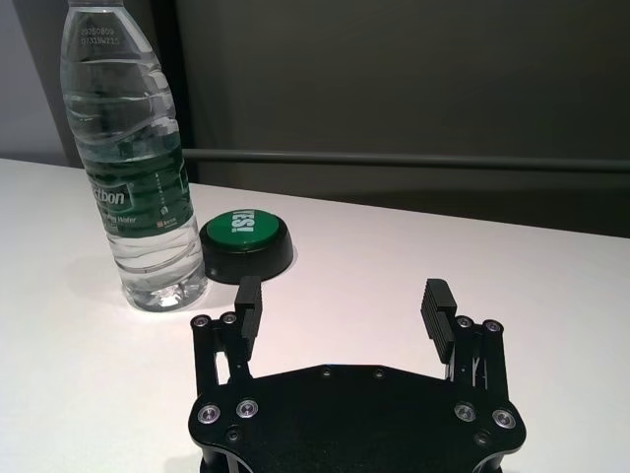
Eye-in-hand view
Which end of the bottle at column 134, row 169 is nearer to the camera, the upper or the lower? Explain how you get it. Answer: Ends: upper column 92, row 0; lower column 169, row 310
Axis, lower to upper (right, down, forward): (-0.01, -0.88, -0.48)
Result: Upper.
